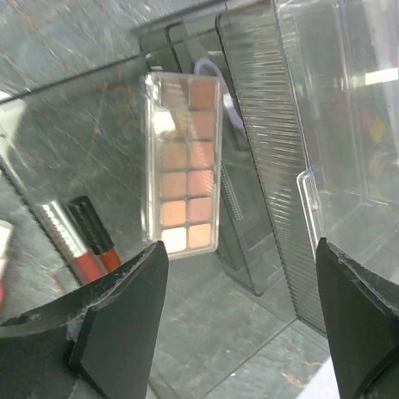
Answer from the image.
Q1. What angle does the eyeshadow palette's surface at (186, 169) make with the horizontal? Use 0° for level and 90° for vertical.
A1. 4°

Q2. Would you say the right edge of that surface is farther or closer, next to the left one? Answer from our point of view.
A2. farther

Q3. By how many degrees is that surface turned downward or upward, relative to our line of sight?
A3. 12° downward

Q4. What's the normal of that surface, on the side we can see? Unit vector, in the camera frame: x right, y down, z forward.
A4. [0.44, 0.26, -0.86]

